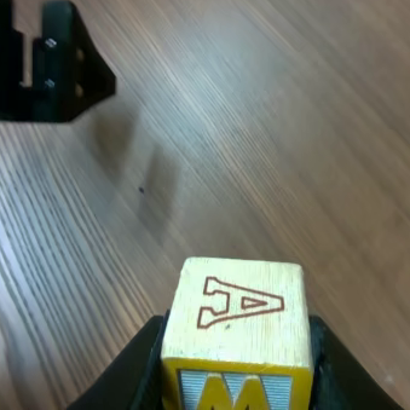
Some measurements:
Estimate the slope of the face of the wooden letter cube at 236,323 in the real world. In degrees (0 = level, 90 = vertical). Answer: 46 degrees
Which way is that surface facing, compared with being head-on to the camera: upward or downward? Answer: Up
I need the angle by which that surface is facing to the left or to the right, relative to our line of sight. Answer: 0 degrees
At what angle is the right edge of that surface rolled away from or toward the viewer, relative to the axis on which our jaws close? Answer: 0 degrees
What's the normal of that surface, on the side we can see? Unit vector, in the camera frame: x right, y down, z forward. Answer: (-0.04, -0.80, -0.60)
